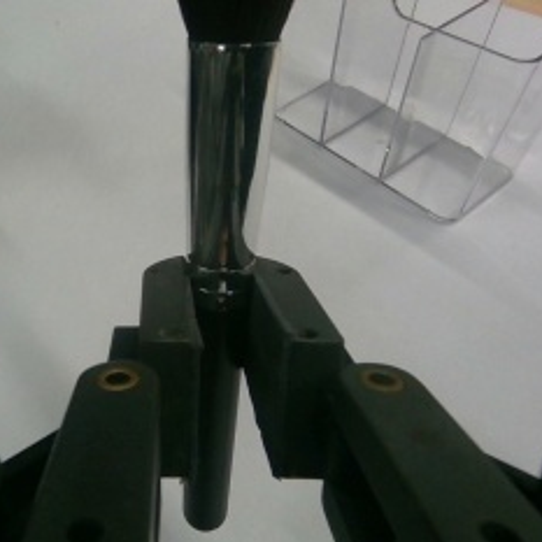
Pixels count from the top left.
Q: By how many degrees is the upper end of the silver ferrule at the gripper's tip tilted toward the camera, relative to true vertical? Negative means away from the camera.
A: -20
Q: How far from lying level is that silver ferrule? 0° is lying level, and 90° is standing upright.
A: 70 degrees
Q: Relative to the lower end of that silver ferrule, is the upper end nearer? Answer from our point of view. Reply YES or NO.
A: YES
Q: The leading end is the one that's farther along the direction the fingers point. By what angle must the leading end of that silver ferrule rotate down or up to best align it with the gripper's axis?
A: turn it 74 degrees up
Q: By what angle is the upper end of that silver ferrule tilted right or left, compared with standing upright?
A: 4 degrees right
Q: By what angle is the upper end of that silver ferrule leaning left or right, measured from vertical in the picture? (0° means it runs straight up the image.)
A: 4 degrees right
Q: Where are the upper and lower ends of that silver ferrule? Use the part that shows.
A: <237, 41> and <221, 296>
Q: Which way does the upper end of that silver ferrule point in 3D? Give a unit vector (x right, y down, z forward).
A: (0.10, -0.84, -0.53)
